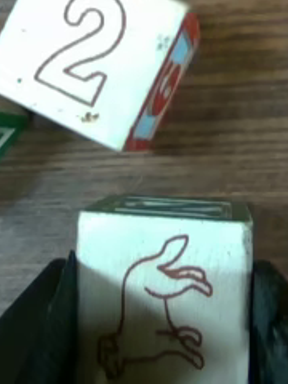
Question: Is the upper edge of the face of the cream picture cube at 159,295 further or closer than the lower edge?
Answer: Closer

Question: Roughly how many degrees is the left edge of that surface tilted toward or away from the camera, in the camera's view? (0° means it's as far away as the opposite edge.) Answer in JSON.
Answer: {"direction": "away", "degrees": 6}

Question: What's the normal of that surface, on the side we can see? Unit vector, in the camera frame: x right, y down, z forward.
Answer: x=-0.13, y=0.13, z=-0.98

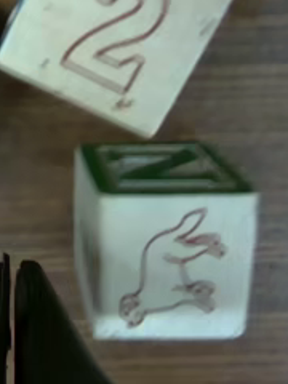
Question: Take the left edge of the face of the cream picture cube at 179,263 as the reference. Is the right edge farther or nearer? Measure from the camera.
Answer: Farther

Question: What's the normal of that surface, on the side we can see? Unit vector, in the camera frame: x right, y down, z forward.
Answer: x=0.21, y=0.38, z=-0.90

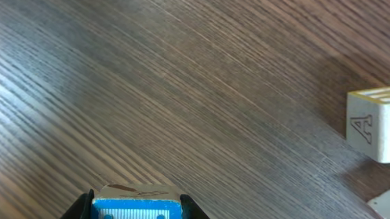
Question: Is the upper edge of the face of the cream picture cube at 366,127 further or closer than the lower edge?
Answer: Closer

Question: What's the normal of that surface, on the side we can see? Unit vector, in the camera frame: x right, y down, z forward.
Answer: x=-0.99, y=0.12, z=0.04

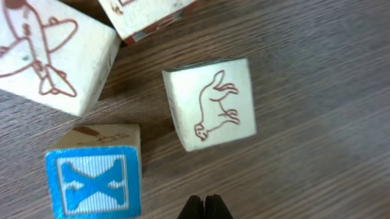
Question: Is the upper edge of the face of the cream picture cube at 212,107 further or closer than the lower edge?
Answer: Closer

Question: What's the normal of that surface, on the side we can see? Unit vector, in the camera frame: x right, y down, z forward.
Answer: x=0.20, y=0.20, z=-0.96

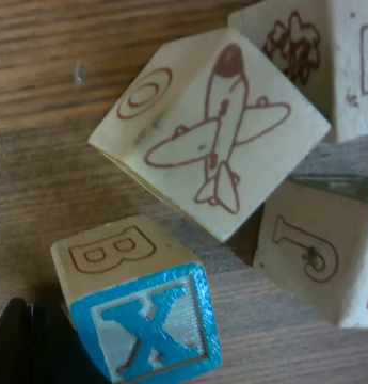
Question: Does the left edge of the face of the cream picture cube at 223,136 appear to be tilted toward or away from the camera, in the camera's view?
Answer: Toward

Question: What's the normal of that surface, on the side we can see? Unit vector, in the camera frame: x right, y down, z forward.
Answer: x=0.44, y=0.27, z=-0.85

